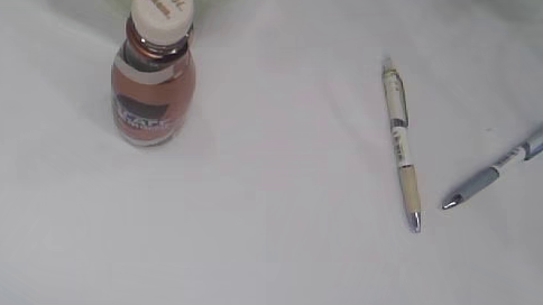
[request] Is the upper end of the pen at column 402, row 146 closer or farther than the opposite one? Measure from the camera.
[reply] farther
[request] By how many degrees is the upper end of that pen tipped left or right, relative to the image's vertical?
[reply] left by 8 degrees
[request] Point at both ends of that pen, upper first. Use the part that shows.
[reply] column 389, row 56 and column 415, row 233
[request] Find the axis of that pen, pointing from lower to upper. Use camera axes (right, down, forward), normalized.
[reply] [-0.10, -0.94, 0.32]
